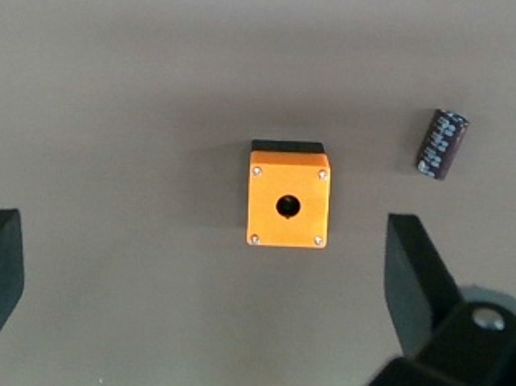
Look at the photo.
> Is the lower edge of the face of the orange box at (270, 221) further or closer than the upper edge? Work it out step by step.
Normal (right, down, forward): x=-0.02, y=0.40, z=-0.91
Result: Further.
